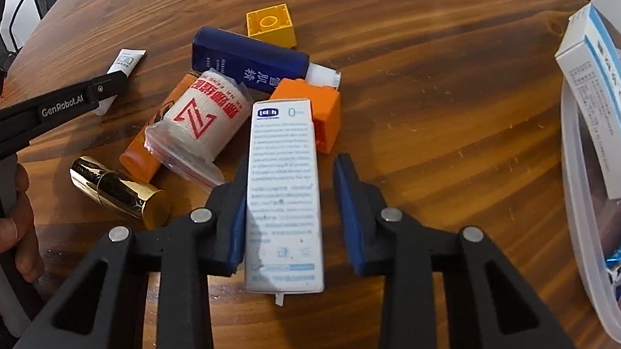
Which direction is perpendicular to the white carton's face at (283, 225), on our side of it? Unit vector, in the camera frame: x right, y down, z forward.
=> [-0.02, -0.39, -0.92]
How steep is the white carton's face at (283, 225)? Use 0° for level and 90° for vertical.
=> 5 degrees
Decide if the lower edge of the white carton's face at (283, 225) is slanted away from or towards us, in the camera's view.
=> towards us
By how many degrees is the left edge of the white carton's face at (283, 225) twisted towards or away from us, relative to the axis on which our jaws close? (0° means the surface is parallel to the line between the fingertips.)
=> away from us by 4 degrees
